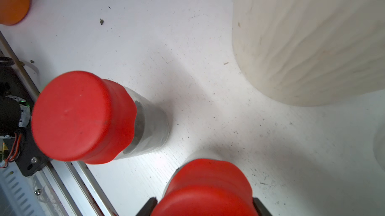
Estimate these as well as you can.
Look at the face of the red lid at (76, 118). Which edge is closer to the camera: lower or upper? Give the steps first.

Normal (right, down, forward): [-0.14, -0.23, -0.96]
Result: the lower edge

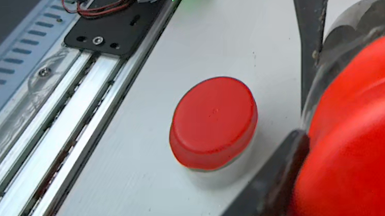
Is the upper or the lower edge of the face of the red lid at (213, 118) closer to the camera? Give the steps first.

Normal (right, down, forward): [-0.09, -0.32, -0.94]
Result: the lower edge

